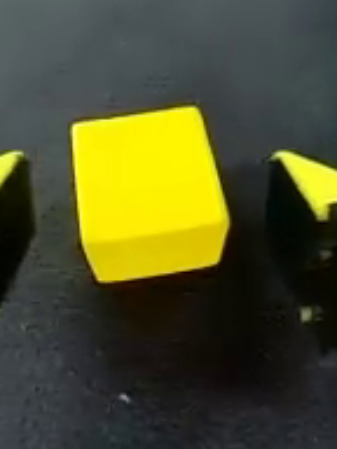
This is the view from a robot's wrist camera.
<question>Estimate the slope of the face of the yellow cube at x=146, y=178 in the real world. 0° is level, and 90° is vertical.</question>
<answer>3°</answer>
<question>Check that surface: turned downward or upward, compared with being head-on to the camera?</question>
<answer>upward</answer>
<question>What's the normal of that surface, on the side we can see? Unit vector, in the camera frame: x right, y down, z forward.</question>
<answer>x=0.02, y=-0.36, z=-0.93</answer>
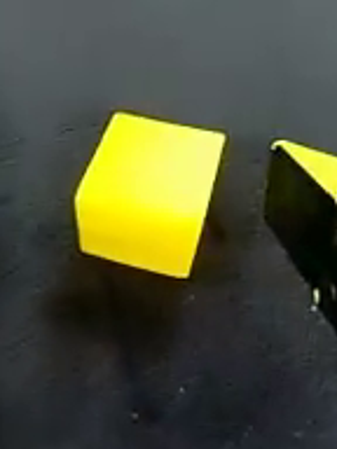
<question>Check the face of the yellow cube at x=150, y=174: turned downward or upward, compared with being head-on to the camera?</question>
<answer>upward</answer>
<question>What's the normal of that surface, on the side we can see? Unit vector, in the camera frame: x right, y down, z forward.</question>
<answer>x=0.05, y=-0.48, z=-0.87</answer>
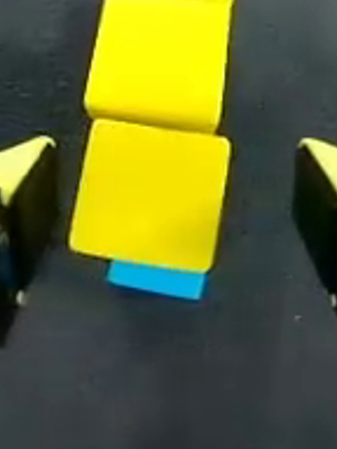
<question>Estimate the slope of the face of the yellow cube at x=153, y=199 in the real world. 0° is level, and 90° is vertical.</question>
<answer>2°</answer>
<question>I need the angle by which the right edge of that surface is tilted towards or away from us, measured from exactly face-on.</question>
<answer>towards us by 1°</answer>
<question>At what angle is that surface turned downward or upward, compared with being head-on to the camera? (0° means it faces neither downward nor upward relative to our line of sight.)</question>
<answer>upward by 4°</answer>
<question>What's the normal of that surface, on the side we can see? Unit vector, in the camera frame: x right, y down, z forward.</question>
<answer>x=0.01, y=-0.02, z=-1.00</answer>
